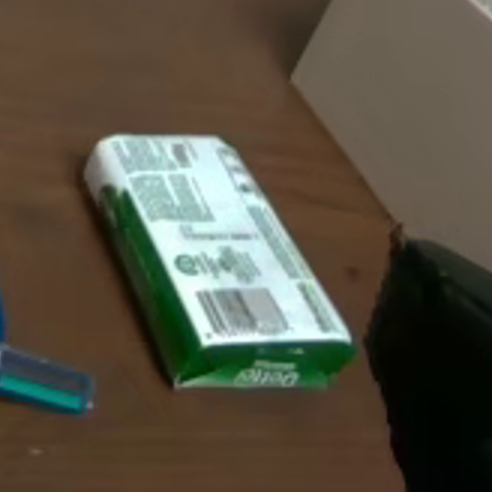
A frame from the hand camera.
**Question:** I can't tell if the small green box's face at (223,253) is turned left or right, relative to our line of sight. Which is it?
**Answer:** Right.

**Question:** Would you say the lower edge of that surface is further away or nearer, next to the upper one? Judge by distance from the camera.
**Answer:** Nearer.

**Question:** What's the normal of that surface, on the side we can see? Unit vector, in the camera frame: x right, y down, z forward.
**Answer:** x=0.39, y=-0.65, z=-0.65

